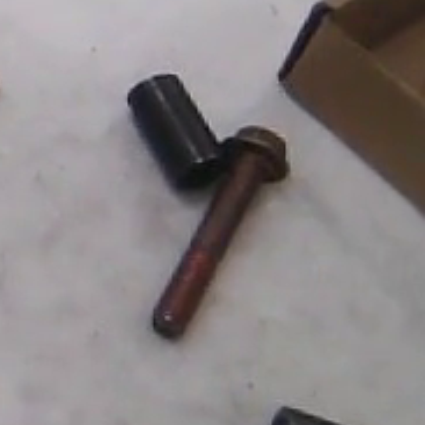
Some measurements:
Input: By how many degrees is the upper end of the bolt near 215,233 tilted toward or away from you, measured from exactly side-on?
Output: Away by 29 degrees.
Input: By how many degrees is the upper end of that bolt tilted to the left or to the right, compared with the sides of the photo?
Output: Right by 27 degrees.
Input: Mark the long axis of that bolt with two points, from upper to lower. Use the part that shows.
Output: 269,130 and 162,336
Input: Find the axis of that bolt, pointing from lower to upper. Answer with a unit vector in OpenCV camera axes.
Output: (0.39, -0.78, 0.50)
